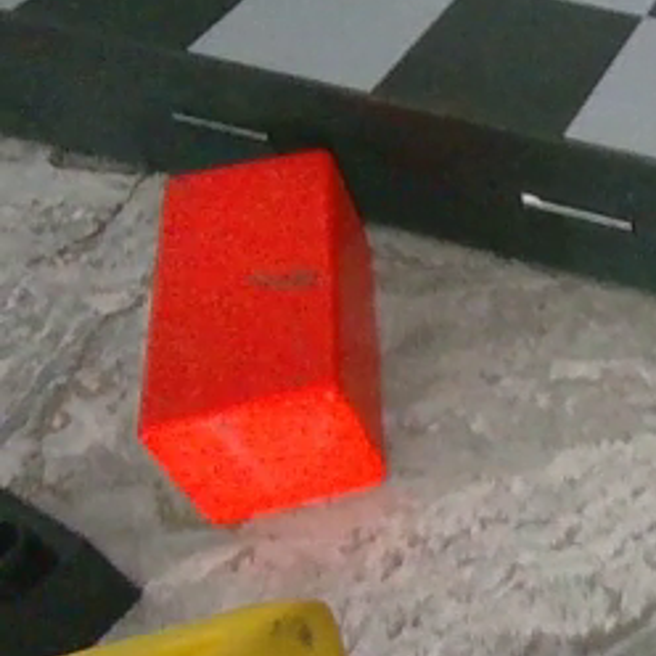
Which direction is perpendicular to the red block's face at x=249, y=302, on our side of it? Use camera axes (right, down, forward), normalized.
(-0.30, -0.59, -0.74)

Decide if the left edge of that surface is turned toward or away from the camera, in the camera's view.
away

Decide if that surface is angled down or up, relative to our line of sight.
up

